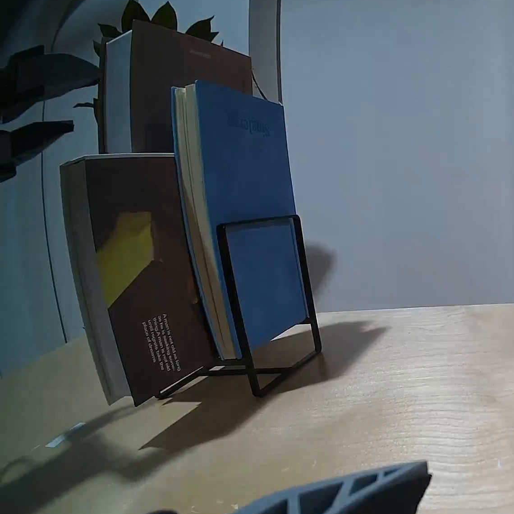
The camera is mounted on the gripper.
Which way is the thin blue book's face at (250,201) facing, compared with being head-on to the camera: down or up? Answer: up
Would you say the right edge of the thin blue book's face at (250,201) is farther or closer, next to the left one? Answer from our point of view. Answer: farther
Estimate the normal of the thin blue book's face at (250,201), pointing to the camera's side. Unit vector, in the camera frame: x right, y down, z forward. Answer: (0.84, -0.11, -0.54)
